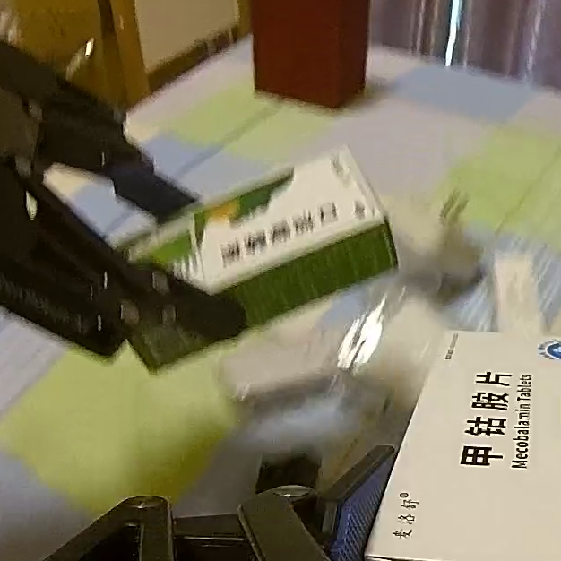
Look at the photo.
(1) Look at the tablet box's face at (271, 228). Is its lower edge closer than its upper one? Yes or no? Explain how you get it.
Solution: Normal (right, down, forward): x=-0.30, y=-0.65, z=-0.69
Result: Yes.
